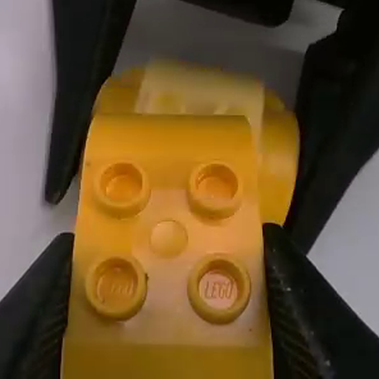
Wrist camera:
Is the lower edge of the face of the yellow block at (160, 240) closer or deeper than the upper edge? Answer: closer
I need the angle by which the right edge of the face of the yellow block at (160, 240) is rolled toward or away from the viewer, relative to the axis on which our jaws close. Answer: 0°
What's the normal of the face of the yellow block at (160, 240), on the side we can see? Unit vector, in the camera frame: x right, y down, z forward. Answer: (0.04, -0.33, -0.94)
